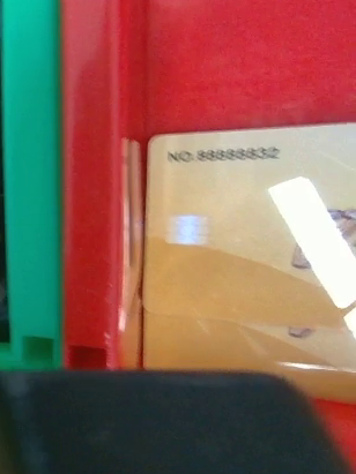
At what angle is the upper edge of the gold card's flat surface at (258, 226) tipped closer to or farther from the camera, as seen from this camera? closer by 5 deg
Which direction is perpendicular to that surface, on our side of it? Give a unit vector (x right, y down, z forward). (0.03, 0.11, -0.99)
